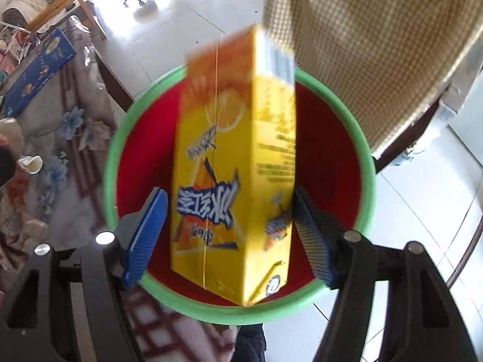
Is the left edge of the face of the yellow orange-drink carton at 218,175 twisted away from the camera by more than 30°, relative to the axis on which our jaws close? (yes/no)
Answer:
Yes
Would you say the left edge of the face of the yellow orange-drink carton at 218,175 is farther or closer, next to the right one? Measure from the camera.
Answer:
Farther
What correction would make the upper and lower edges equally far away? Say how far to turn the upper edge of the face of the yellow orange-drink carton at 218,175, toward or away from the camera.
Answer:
Turn it toward the camera by 2°
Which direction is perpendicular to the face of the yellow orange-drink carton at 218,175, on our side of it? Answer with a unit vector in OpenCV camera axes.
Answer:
(-0.62, 0.00, -0.79)
